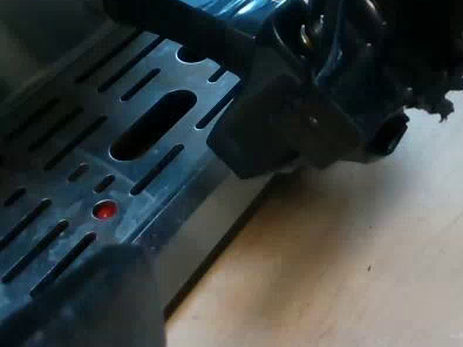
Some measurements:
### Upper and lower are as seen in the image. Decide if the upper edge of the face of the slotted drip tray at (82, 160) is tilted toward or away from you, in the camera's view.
Away

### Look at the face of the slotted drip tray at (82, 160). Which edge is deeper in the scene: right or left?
Left

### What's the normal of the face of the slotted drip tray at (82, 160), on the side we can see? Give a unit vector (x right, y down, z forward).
[-0.14, -0.67, -0.73]

